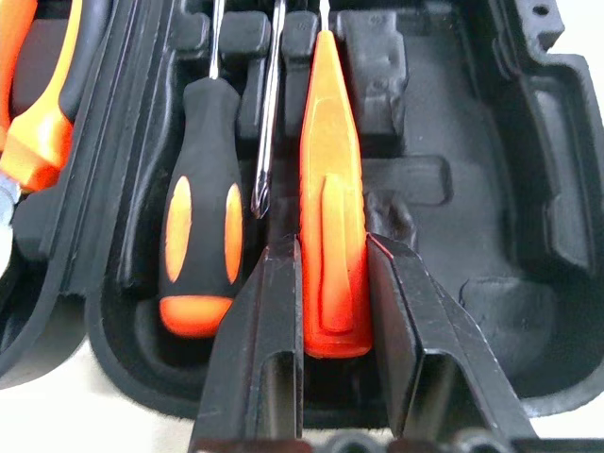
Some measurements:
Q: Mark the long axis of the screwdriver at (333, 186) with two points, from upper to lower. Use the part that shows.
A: (324, 0) and (340, 357)
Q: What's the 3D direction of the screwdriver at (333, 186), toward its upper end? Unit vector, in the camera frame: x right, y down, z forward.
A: x=0.00, y=-0.89, z=0.45
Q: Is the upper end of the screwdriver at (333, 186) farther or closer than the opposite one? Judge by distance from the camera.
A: Farther
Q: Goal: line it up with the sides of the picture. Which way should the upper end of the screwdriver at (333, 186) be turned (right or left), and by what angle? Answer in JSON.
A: {"turn": "right", "degrees": 3}
